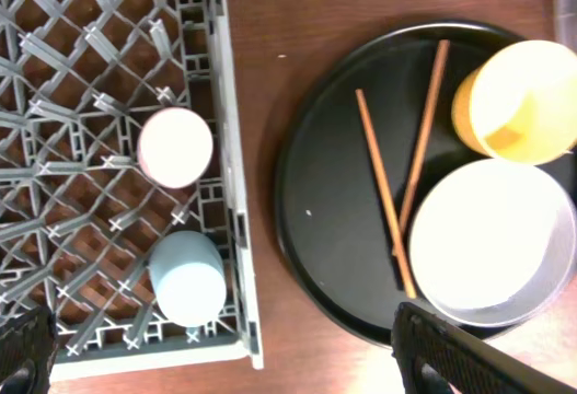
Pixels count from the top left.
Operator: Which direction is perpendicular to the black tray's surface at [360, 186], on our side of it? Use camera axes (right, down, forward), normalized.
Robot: x=0.20, y=0.10, z=-0.97
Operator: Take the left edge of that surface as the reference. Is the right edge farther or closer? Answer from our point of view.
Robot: farther
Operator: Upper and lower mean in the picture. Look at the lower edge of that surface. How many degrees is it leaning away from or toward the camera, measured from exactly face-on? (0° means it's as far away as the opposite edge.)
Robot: 4 degrees away from the camera
